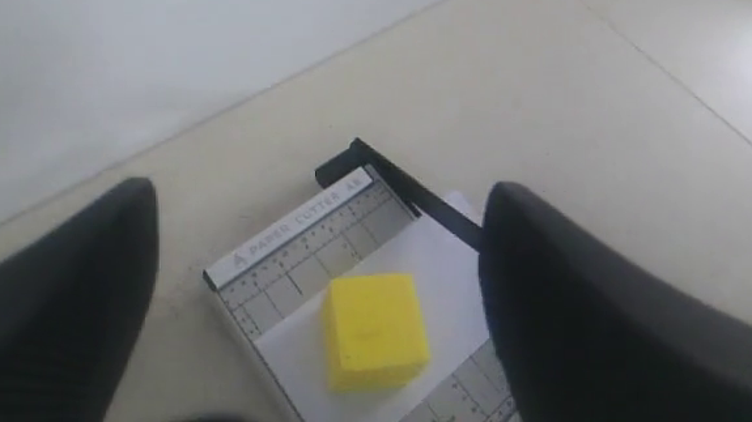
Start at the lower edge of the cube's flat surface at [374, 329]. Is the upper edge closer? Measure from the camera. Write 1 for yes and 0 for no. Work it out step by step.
Normal (right, down, forward): [0.20, -0.44, -0.88]
Result: 0
